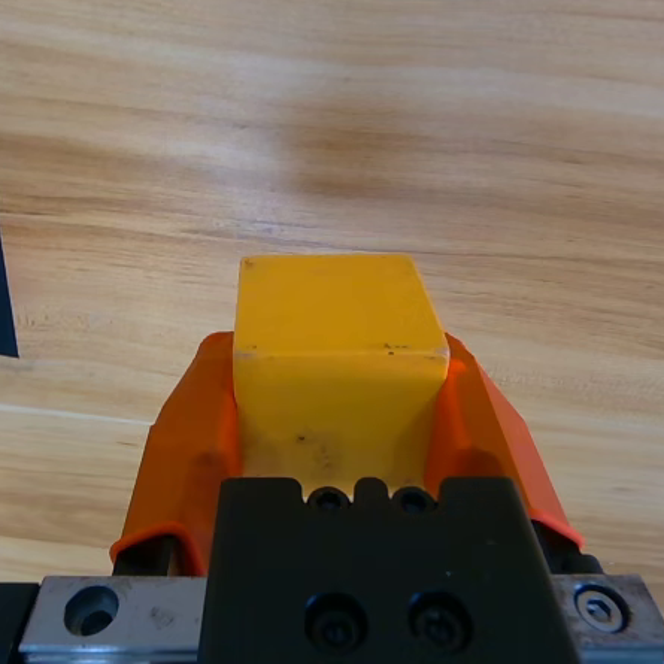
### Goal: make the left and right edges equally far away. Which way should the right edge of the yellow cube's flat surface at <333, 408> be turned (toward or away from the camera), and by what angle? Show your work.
Normal (right, down, forward): [0.07, 0.56, -0.83]
Result: turn it 6 deg toward the camera

